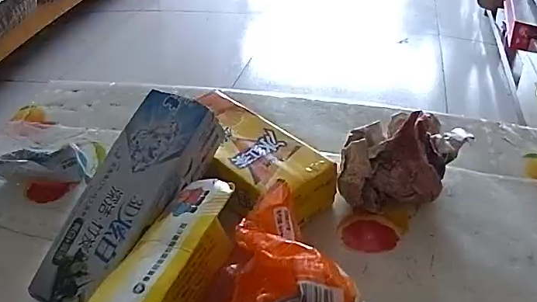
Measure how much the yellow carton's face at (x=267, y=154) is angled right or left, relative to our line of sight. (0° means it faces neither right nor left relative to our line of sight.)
4 degrees left
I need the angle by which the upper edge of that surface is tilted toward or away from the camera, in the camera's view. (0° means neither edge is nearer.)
53 degrees away
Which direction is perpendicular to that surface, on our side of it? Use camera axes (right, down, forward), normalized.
x=-0.04, y=-0.80, z=-0.60
